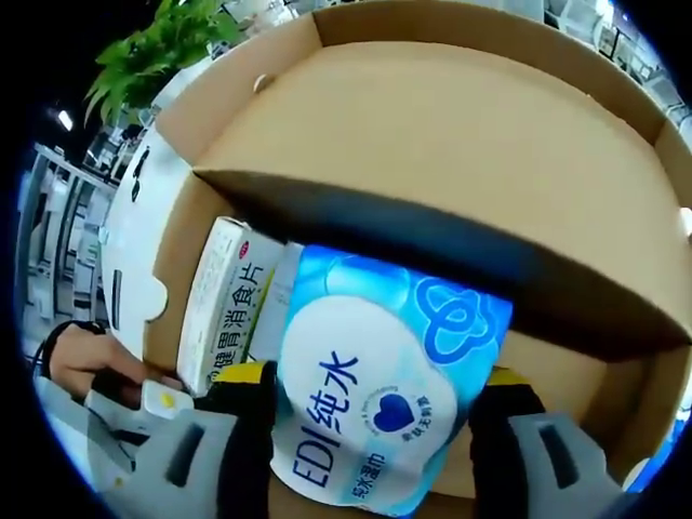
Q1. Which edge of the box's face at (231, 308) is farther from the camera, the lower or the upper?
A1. The lower edge

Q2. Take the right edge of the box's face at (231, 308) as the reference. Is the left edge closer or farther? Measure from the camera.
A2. Closer

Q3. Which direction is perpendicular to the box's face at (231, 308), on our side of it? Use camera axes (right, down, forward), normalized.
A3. x=0.83, y=0.34, z=-0.45

